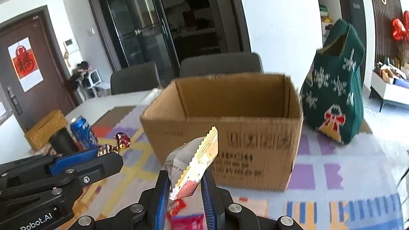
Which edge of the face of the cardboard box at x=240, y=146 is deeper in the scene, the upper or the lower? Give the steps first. Normal (right, down, forward): (-0.29, 0.57, -0.77)
Result: Lower
